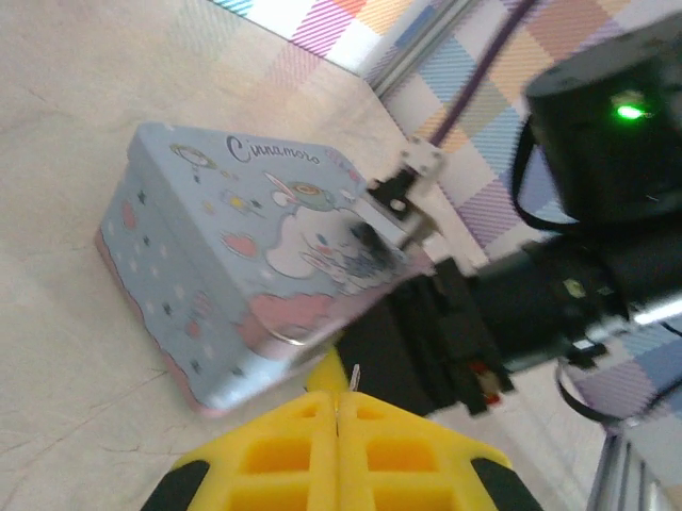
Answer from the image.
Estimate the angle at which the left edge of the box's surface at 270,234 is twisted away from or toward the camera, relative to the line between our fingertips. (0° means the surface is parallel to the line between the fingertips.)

toward by 37°

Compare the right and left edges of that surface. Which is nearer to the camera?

left

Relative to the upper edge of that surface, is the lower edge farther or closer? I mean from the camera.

closer

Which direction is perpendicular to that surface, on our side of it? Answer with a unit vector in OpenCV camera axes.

[0.60, -0.63, -0.49]

